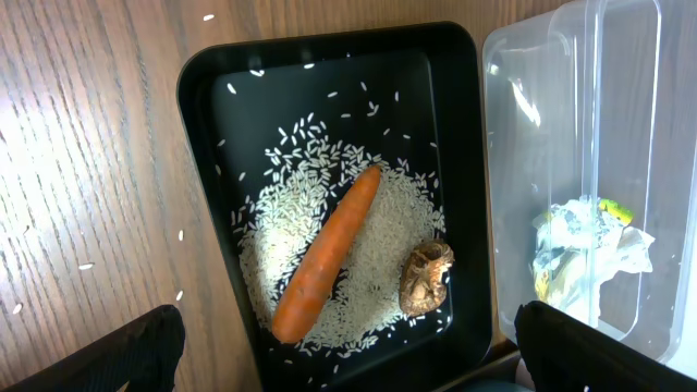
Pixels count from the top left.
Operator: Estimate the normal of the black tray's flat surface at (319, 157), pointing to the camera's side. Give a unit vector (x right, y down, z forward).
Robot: (0.38, 0.20, -0.90)
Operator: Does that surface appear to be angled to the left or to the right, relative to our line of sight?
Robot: Right.
